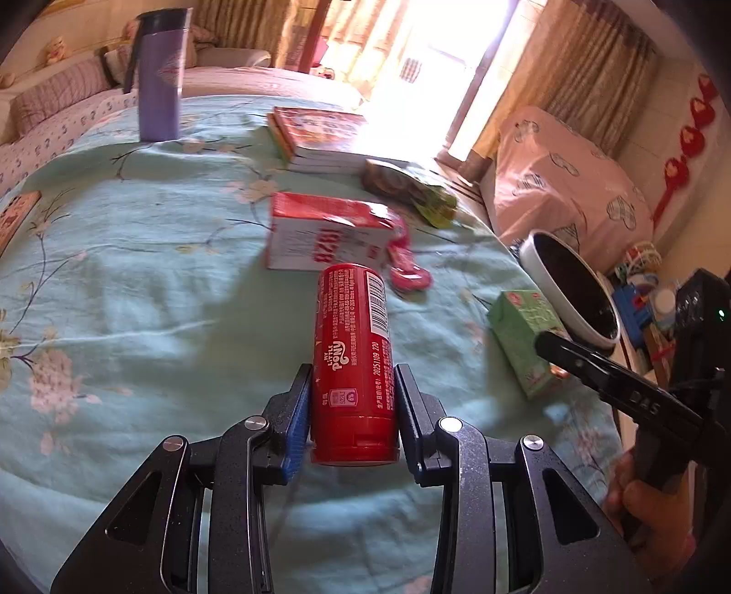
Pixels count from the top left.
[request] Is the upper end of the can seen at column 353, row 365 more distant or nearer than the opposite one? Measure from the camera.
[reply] more distant
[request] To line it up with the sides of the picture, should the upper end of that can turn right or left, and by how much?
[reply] 0 degrees
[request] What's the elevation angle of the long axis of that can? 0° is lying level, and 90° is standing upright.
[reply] 3 degrees
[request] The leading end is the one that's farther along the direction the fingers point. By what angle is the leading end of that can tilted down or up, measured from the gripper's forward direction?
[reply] up by 39 degrees
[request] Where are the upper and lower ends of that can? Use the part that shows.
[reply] column 353, row 263 and column 353, row 465
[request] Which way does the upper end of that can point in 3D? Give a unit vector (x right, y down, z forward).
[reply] [-0.02, -0.81, 0.59]
